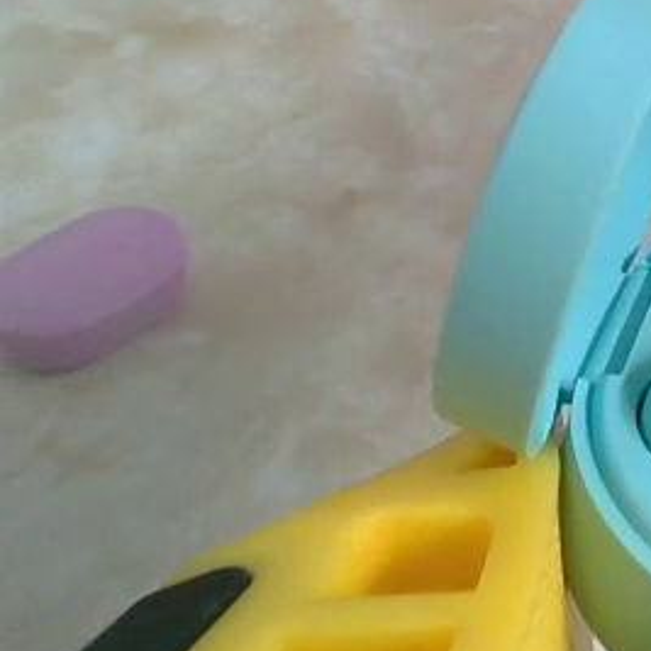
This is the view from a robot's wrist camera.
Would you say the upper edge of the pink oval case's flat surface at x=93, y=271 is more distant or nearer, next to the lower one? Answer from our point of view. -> More distant
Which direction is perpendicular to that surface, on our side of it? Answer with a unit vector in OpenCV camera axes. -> [0.01, -0.61, -0.79]
